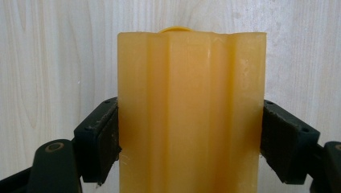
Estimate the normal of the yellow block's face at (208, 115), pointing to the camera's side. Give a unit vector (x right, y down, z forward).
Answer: x=0.06, y=0.14, z=-0.99
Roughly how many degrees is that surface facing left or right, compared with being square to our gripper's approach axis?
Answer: right by 4°
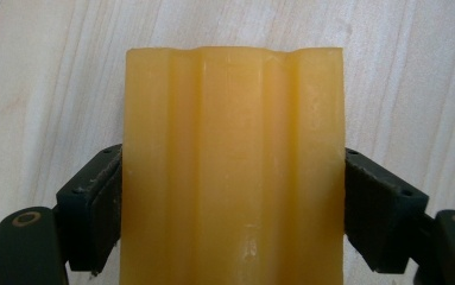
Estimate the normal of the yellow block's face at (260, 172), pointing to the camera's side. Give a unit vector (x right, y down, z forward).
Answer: x=0.13, y=-0.01, z=-0.99
